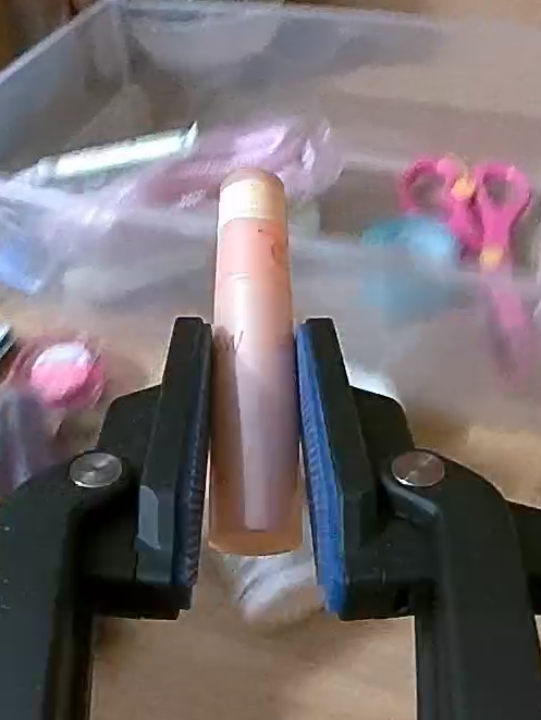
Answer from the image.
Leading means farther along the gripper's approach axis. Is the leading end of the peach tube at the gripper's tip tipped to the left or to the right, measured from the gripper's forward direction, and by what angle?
0°.
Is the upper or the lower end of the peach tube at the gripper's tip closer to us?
Lower.
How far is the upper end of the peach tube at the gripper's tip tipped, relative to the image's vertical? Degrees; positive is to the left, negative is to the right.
1
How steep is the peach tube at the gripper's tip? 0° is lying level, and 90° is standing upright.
5°.
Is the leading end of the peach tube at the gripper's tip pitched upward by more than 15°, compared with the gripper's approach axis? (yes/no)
Yes.
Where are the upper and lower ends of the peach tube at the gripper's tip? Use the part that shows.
x=251, y=169 and x=257, y=556
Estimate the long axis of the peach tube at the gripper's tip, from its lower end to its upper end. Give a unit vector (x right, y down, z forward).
[-0.03, -0.84, 0.55]
